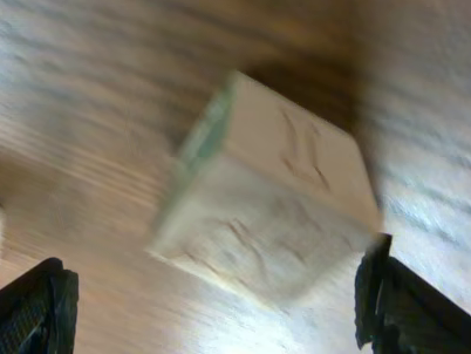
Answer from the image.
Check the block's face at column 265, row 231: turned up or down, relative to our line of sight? Down.
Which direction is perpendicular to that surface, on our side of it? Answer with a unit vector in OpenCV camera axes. [-0.05, 0.58, -0.81]
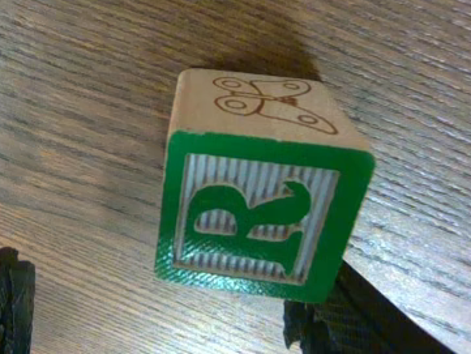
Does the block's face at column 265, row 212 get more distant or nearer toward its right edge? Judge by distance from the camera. More distant.
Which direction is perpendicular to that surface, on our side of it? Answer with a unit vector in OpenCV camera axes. [0.09, 0.47, -0.88]
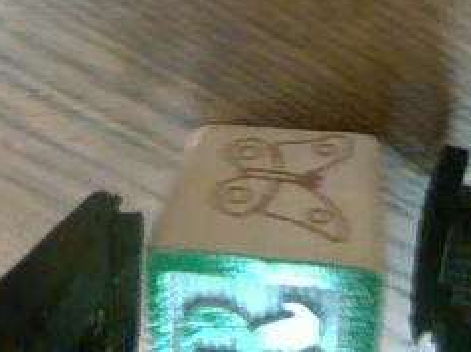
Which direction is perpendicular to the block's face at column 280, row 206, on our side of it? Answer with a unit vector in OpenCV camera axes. [-0.01, -0.76, -0.65]
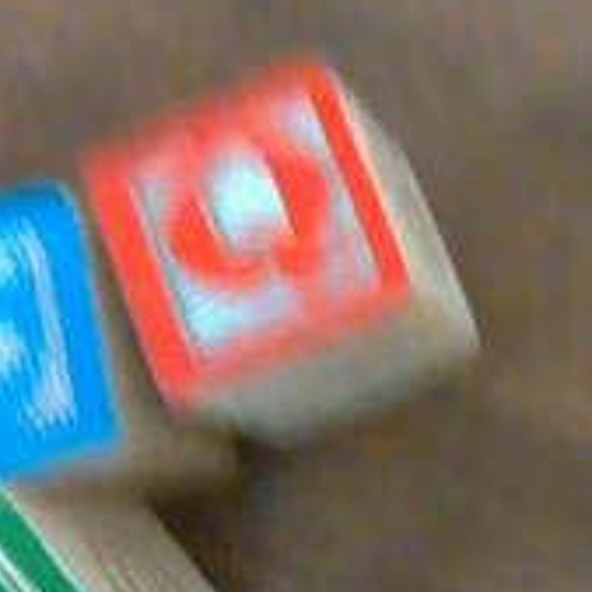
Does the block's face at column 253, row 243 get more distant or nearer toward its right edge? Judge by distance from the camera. Nearer.
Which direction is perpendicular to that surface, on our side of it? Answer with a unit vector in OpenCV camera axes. [-0.37, -0.21, -0.91]
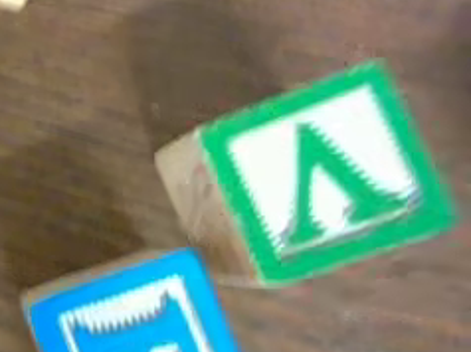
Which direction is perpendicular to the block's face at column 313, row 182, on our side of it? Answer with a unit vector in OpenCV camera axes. [0.33, -0.12, -0.94]
